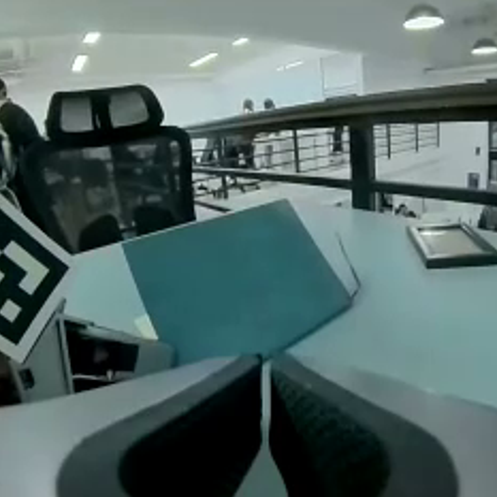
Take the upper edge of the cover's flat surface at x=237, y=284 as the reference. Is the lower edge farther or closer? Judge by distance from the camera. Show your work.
Normal (right, down, forward): [0.35, -0.40, -0.85]
Result: Closer.
